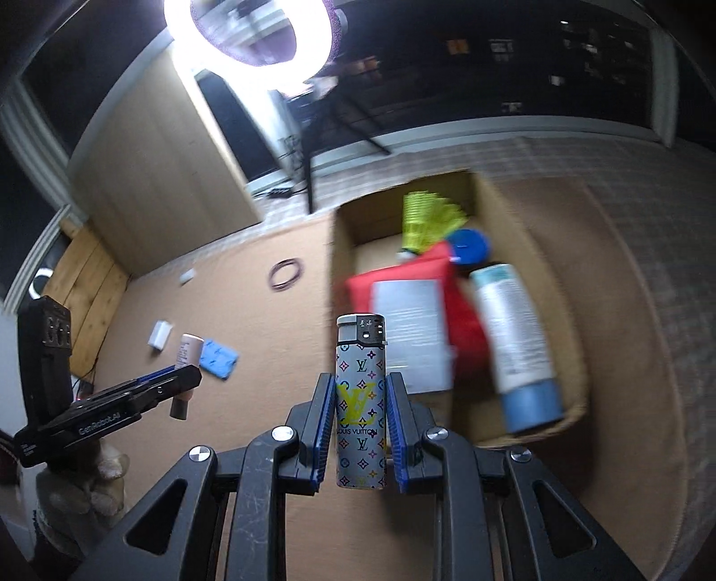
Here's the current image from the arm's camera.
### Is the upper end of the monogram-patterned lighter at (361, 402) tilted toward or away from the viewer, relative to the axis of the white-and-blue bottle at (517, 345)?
Toward

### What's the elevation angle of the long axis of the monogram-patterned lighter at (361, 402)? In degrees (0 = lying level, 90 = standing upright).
15°

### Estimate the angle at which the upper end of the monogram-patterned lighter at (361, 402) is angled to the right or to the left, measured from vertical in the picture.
Left by 1°

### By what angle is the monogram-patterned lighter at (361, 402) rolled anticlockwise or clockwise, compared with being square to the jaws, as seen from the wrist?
Anticlockwise by 1°

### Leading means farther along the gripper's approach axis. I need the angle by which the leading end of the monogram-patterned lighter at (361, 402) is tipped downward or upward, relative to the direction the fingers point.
Up by 58°

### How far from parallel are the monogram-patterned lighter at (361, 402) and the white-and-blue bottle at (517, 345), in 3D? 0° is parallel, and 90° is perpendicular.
16°

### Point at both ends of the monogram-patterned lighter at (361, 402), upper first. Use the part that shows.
(360, 313) and (362, 490)

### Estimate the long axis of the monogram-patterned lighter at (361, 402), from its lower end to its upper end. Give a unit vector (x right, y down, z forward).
[-0.01, -0.93, 0.36]

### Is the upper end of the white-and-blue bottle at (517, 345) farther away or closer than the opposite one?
Farther away

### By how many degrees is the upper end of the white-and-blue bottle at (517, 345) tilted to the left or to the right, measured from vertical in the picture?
Left by 14°

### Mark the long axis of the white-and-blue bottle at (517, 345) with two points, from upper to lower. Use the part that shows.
(492, 264) and (533, 428)

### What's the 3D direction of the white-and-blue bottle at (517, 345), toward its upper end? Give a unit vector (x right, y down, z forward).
[0.01, -0.80, 0.60]

